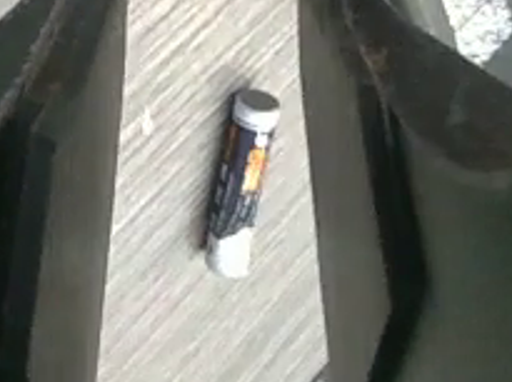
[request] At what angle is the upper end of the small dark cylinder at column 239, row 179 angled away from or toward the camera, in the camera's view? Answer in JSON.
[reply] {"direction": "toward", "degrees": 30}
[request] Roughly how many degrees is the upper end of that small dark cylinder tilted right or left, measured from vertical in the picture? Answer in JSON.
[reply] {"direction": "right", "degrees": 13}
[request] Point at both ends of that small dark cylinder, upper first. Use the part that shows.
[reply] column 259, row 88 and column 217, row 275
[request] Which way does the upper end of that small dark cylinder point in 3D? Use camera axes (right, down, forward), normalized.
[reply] (0.21, -0.84, -0.50)
